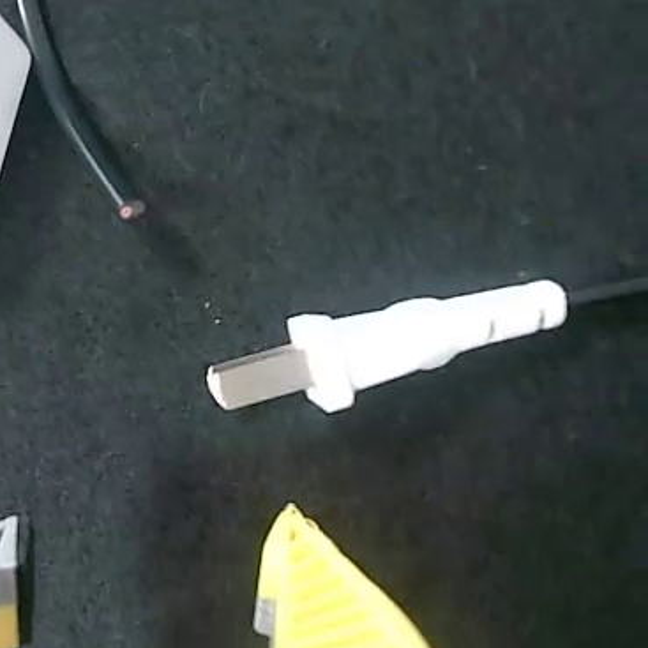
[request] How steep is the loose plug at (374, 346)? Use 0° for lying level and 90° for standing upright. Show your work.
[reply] Ends: left (208, 389); right (568, 296)
Axis, right to left (right, down, forward): [-0.96, 0.25, -0.15]
Up: [-0.05, -0.26, -0.97]
Result: 7°
